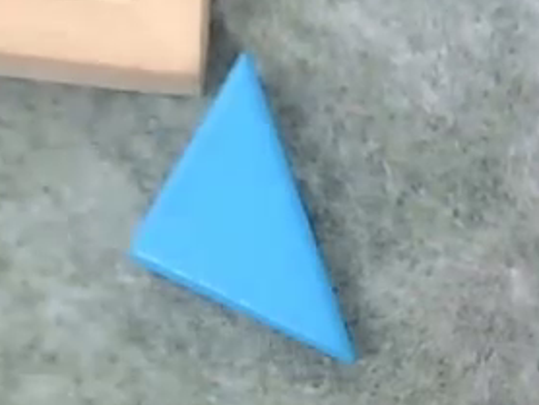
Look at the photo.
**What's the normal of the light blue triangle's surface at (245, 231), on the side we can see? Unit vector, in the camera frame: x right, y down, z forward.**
x=-0.01, y=-0.23, z=-0.97

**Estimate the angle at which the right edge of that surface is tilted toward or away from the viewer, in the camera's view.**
2° toward

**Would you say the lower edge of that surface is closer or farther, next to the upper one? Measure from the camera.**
closer

